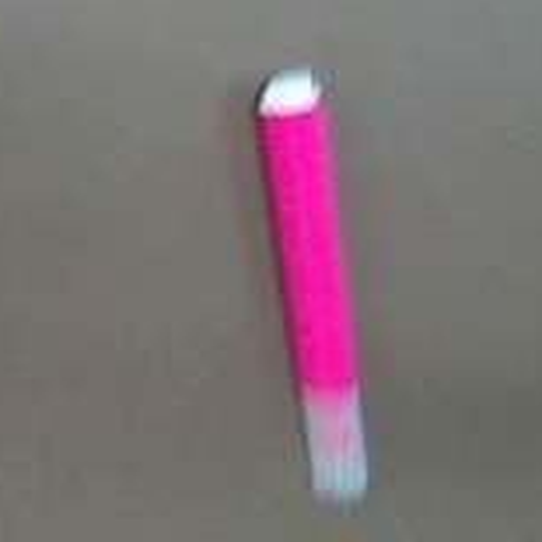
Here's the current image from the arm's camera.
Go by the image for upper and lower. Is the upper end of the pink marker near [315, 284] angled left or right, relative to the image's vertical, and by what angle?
Left by 7 degrees
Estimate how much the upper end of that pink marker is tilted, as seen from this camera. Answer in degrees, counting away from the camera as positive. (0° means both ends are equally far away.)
-26
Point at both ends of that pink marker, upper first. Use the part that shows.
[287, 71] and [342, 499]
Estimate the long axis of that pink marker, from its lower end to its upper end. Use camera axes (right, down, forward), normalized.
[-0.12, -0.90, -0.42]
